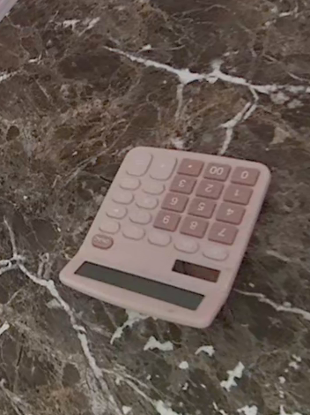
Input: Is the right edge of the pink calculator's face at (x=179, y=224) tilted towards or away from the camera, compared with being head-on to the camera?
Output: towards
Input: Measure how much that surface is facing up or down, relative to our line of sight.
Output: up by 35 degrees
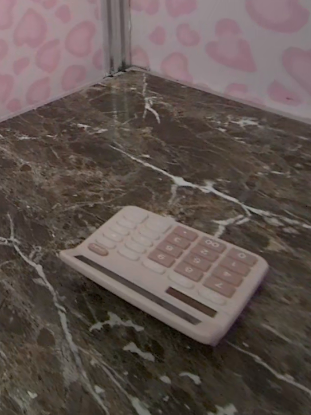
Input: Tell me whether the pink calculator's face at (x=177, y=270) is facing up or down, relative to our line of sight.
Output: up
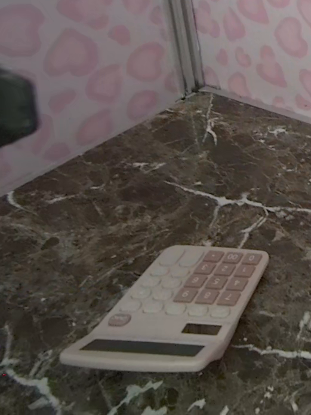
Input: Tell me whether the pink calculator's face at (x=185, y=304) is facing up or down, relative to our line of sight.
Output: up
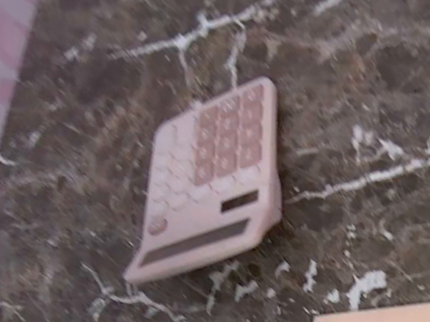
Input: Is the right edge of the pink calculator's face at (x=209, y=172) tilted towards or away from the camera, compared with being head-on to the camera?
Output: towards
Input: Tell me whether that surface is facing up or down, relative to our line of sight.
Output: up
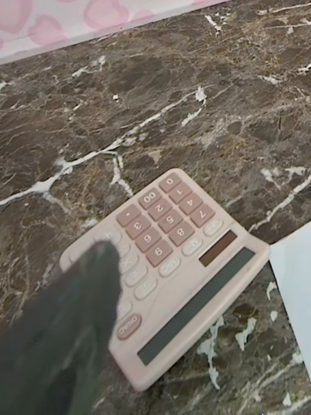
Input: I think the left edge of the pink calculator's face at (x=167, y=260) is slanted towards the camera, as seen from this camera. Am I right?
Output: no
